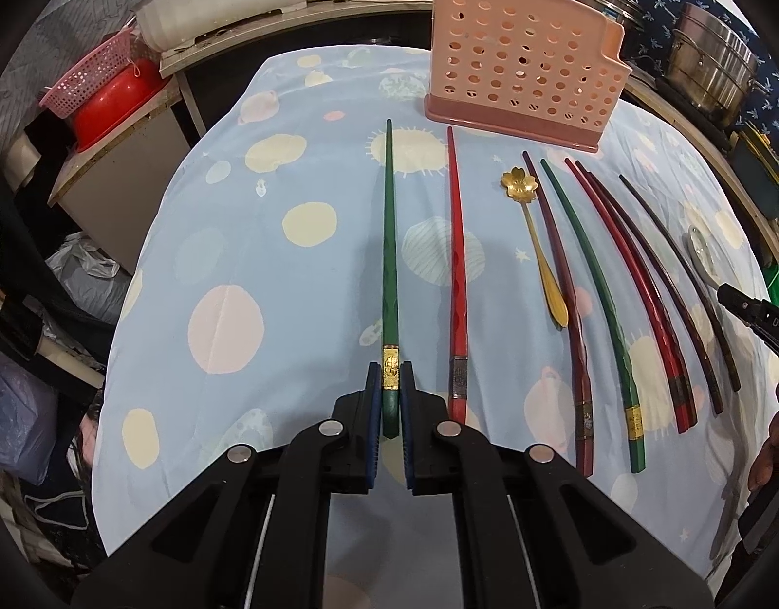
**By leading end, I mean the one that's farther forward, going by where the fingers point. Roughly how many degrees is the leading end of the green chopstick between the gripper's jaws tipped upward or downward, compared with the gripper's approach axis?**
43° up

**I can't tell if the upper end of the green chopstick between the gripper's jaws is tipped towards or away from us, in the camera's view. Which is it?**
away

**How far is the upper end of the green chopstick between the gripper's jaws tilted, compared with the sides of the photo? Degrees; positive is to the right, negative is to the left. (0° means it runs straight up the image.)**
0

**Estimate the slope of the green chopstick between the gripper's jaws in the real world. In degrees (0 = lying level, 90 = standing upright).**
3°

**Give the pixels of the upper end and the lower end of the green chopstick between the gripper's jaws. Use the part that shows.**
(388, 119) and (391, 438)

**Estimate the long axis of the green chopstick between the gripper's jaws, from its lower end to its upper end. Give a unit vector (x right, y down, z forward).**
[-0.01, -0.87, 0.49]

